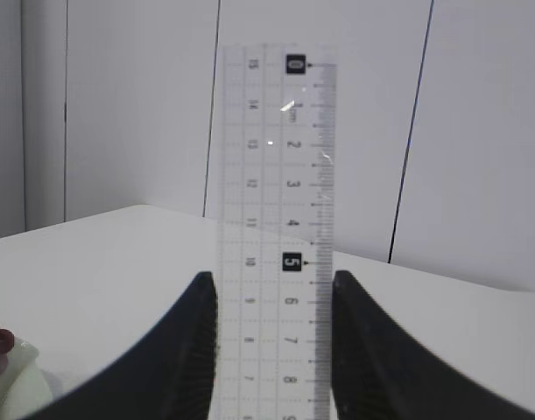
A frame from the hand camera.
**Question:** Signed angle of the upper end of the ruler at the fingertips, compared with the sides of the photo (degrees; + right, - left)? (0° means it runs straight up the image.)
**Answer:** -1

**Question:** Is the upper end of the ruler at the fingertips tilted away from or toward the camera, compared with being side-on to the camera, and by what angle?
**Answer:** Toward by 4 degrees.

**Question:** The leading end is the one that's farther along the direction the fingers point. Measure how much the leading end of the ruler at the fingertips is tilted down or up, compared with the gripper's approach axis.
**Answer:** Up by 65 degrees.

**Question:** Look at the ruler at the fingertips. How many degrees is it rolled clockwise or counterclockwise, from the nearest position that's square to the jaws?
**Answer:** Counterclockwise by 1 degree.

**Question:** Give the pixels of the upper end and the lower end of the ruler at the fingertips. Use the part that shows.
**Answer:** (273, 43) and (281, 419)

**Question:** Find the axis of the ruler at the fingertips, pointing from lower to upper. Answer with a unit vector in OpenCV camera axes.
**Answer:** [-0.02, -1.00, -0.03]

